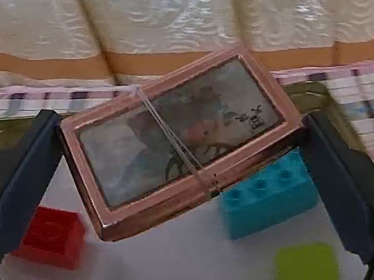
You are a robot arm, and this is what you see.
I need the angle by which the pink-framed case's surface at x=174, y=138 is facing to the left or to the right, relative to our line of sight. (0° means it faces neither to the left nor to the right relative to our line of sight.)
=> 2 deg to the left
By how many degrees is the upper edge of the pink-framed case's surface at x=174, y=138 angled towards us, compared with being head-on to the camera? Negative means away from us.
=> -18
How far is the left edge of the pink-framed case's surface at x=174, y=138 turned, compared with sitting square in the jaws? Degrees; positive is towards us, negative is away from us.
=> -1
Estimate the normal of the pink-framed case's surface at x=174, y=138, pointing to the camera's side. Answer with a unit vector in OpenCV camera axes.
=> x=0.00, y=-0.31, z=-0.95
